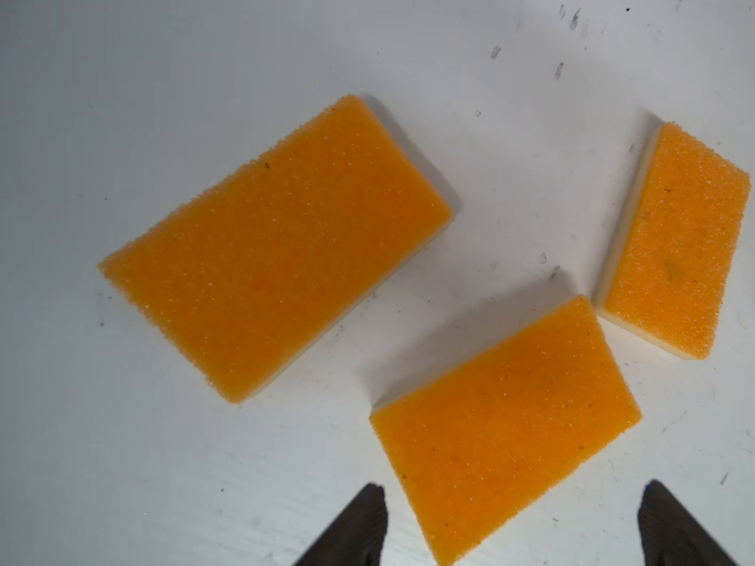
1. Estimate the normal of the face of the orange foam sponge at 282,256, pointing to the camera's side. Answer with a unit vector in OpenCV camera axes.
[-0.01, -0.10, -0.99]
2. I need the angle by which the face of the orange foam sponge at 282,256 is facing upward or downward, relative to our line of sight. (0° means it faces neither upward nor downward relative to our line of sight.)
up by 9 degrees
